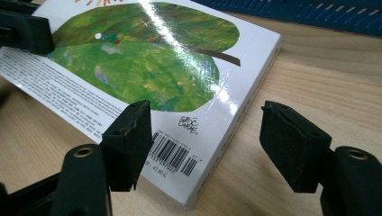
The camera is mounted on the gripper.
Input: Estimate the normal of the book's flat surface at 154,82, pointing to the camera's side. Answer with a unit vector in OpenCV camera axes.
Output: (-0.11, -0.36, -0.93)
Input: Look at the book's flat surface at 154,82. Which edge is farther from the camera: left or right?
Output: Left.
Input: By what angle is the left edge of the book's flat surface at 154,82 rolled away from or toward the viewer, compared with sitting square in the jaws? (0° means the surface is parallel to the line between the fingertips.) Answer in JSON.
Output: {"direction": "away", "degrees": 7}
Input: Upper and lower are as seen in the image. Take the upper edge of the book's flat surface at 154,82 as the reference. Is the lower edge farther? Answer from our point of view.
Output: No.
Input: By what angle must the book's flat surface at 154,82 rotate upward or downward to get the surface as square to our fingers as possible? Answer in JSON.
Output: {"turn": "down", "degrees": 39}
